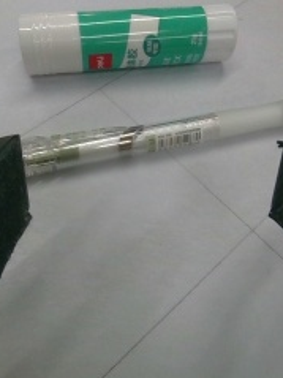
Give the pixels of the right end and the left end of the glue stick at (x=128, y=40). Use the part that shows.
(x=236, y=35) and (x=20, y=45)
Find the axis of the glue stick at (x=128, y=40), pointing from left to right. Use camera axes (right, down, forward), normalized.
x=0.99, y=-0.08, z=0.12
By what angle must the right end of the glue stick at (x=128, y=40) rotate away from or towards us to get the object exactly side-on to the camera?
turn it 6° towards us
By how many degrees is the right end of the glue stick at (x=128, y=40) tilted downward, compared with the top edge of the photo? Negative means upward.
-3
